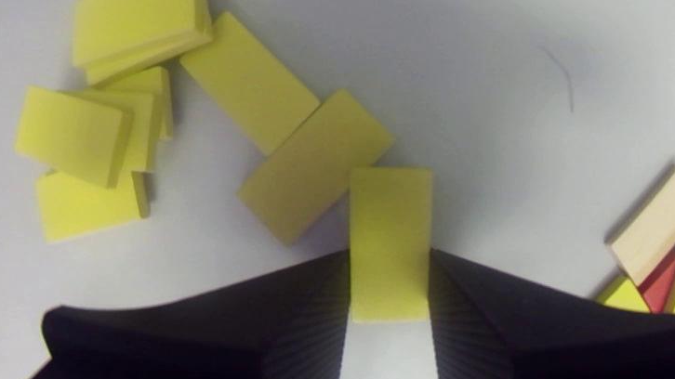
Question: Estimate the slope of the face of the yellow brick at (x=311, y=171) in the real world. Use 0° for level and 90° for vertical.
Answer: 1°

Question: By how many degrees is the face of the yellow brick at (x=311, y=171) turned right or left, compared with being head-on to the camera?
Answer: 8° left

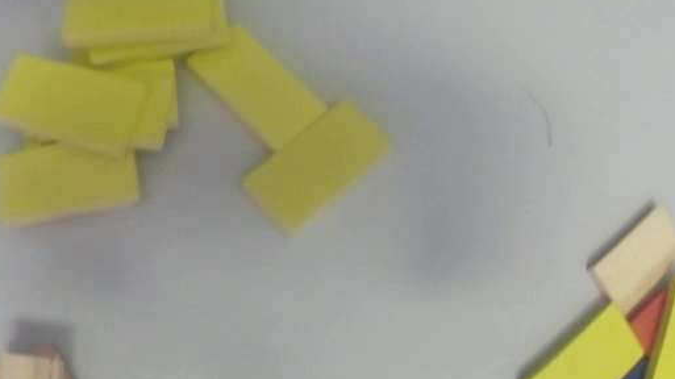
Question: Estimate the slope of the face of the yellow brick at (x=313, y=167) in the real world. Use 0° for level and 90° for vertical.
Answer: 1°

